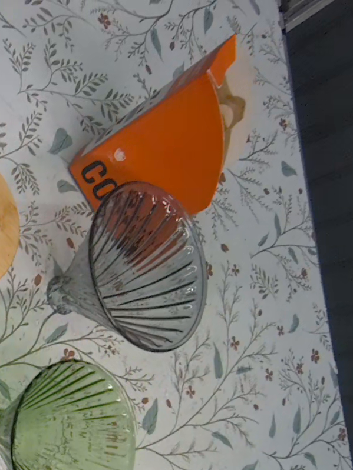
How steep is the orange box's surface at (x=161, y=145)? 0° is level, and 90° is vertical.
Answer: 85 deg.
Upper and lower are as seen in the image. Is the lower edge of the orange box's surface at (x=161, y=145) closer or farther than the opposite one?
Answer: Farther.
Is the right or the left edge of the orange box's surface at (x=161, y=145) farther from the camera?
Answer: Left.
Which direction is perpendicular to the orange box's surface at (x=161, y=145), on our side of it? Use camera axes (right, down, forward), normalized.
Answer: (-0.31, 0.45, -0.84)
